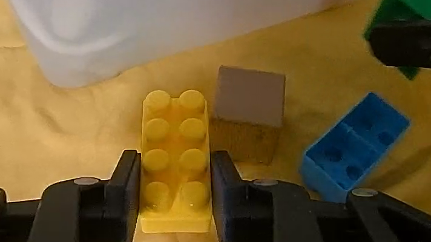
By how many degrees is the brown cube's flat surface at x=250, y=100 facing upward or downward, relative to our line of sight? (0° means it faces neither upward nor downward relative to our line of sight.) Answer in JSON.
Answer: {"direction": "up", "degrees": 32}
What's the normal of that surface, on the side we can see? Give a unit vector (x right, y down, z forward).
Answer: x=0.09, y=-0.49, z=-0.87
